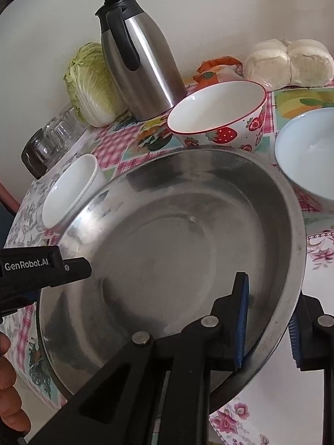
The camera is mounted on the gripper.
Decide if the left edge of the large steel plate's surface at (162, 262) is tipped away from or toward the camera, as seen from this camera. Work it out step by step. Normal (right, down, forward): [-0.51, -0.51, -0.69]
Result: Away.
